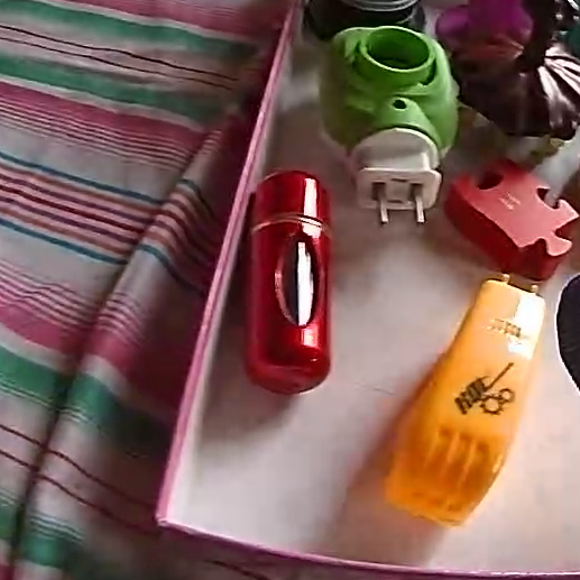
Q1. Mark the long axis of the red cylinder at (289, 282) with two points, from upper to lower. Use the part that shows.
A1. (292, 171) and (286, 393)

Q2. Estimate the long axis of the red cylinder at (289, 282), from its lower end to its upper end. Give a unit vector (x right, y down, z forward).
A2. (0.02, -0.87, 0.49)

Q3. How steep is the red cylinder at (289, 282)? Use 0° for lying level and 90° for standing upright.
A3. 4 deg

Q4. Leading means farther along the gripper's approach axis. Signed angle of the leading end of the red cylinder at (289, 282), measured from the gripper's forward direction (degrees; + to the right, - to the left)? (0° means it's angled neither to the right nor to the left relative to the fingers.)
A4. 3

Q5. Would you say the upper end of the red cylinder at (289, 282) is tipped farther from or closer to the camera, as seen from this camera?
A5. farther

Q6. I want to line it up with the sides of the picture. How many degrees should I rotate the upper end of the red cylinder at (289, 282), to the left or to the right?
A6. turn it 1 deg left

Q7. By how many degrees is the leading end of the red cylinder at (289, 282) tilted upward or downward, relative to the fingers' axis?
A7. 27 deg up

